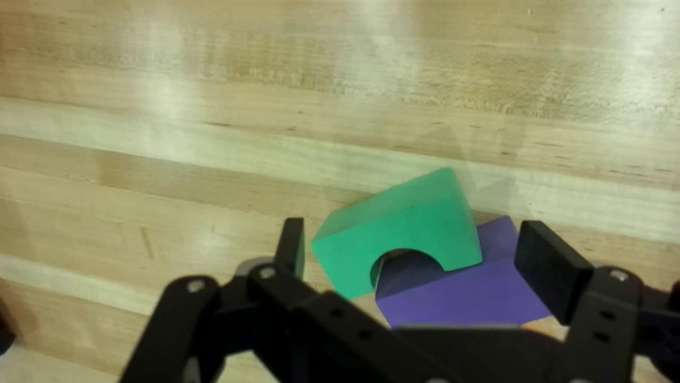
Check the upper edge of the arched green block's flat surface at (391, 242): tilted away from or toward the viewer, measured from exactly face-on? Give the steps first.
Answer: Normal (right, down, forward): (-0.24, 0.34, -0.91)
Result: toward
